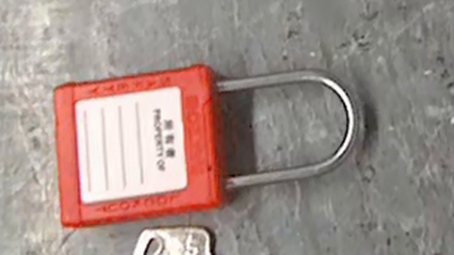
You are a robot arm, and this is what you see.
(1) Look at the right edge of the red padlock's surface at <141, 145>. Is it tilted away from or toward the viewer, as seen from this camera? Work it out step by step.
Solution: Normal (right, down, forward): (-0.18, -0.07, -0.98)
Result: Toward
